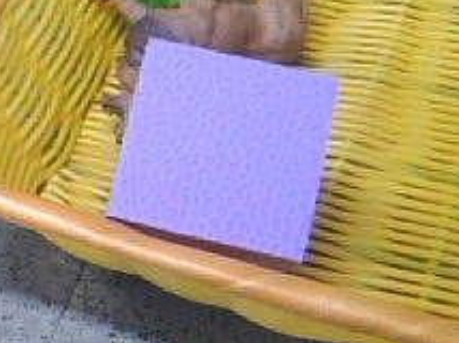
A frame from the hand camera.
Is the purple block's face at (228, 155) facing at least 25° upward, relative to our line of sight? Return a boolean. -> false
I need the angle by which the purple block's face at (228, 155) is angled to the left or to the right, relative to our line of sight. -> right by 11°
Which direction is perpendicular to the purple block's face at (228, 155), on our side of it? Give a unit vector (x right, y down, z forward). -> x=0.19, y=-0.24, z=-0.95
